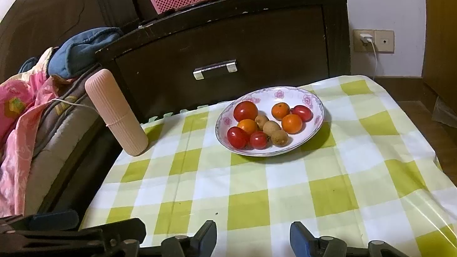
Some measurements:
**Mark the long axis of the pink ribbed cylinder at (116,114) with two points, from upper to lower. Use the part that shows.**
(93,74) and (142,152)

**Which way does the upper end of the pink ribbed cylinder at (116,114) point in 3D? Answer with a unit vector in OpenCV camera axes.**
[-0.29, -0.76, -0.58]

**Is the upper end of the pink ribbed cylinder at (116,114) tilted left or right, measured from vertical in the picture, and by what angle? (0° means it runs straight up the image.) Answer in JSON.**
{"direction": "left", "degrees": 33}

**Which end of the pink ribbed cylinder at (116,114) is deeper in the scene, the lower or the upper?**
Lower.

